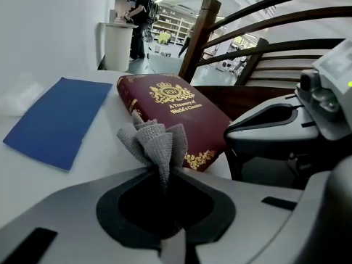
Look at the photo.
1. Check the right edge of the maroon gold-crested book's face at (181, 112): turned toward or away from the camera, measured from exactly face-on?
away from the camera
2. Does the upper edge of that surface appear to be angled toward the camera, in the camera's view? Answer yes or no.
no
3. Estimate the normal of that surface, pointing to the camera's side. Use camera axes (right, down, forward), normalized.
(0.34, -0.57, -0.75)
